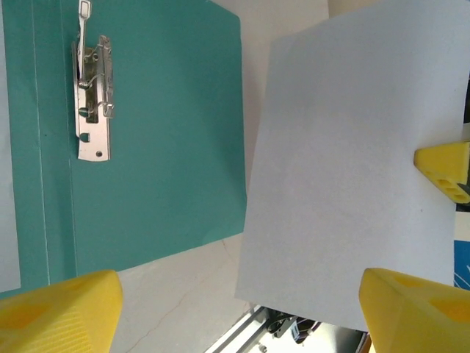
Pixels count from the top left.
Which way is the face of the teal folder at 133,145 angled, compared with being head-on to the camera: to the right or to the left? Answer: Right.
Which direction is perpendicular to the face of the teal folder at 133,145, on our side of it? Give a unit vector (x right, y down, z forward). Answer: [0.75, -0.01, -0.66]
